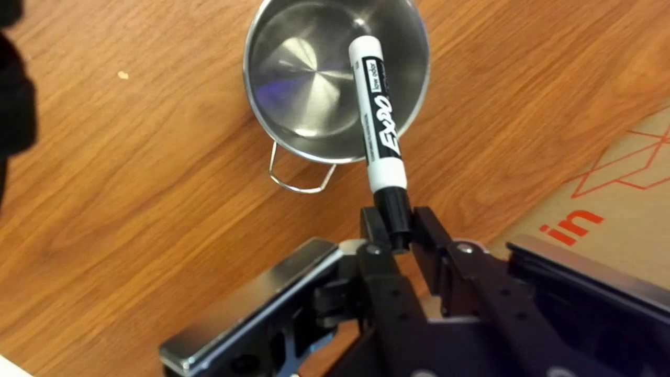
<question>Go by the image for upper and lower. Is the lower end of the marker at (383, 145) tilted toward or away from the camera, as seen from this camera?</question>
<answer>toward</answer>
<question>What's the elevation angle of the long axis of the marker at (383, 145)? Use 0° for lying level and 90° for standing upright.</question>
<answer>36 deg</answer>
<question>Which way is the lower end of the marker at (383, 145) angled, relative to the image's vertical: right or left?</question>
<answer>right</answer>
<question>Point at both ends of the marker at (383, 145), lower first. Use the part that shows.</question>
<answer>(402, 249) and (362, 36)</answer>
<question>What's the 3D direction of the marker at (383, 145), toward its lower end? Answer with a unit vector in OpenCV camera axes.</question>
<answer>(0.12, 0.93, -0.36)</answer>
